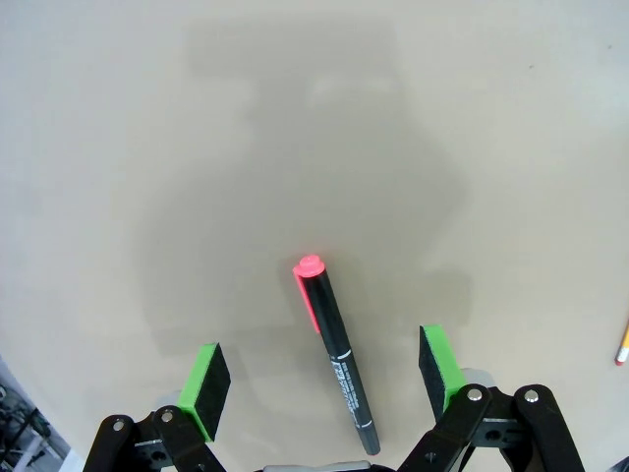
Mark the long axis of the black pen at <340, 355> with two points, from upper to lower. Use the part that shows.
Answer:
<305, 256> and <375, 454>
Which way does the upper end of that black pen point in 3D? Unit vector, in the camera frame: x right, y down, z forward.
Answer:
[-0.30, -0.90, -0.33]
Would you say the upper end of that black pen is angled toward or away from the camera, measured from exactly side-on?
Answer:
toward the camera
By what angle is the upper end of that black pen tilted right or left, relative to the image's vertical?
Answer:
left by 20°
